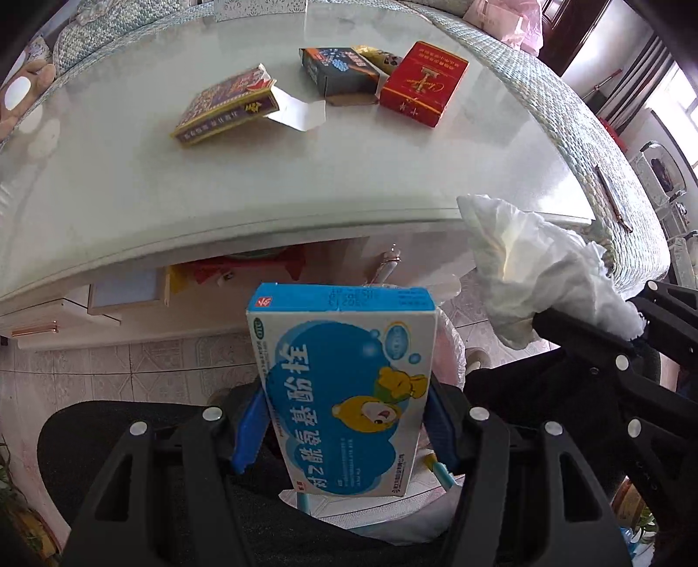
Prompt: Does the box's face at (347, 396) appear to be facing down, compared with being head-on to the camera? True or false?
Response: True

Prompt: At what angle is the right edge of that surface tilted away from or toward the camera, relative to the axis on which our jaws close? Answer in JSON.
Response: {"direction": "toward", "degrees": 4}

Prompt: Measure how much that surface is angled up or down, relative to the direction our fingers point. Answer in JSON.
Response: {"direction": "down", "degrees": 3}

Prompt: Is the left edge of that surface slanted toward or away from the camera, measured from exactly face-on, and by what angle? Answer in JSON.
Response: {"direction": "away", "degrees": 4}

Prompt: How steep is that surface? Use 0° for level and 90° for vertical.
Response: 36 degrees

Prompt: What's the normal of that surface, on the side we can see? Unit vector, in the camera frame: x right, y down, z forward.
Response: x=-0.05, y=0.27, z=-0.96

